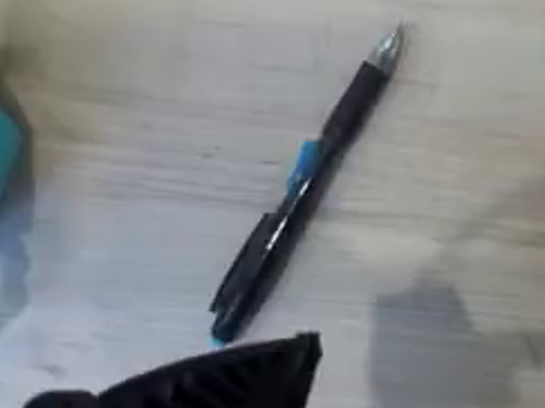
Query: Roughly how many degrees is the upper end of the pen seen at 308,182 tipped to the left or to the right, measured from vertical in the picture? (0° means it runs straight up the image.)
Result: 31° to the right
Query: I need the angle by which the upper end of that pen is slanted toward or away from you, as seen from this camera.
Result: 6° toward me
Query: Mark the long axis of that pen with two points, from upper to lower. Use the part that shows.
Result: 402,25 and 213,339
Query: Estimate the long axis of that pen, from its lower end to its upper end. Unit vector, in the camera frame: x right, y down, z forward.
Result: [0.50, -0.85, -0.14]
